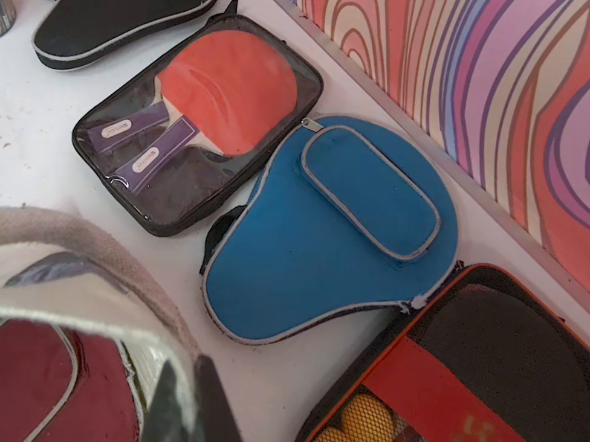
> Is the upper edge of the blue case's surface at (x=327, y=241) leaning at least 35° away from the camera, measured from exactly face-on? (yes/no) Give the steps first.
Normal (right, down, forward): (0.22, -0.31, -0.93)
Result: no
